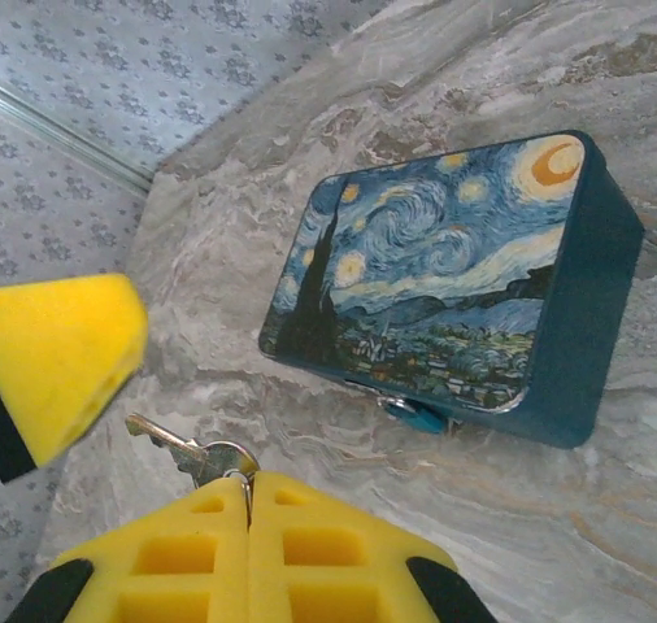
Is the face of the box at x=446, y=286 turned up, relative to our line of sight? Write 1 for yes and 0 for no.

1

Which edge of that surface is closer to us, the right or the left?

right

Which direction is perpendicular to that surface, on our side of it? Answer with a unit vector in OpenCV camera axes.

(-0.66, -0.36, -0.66)

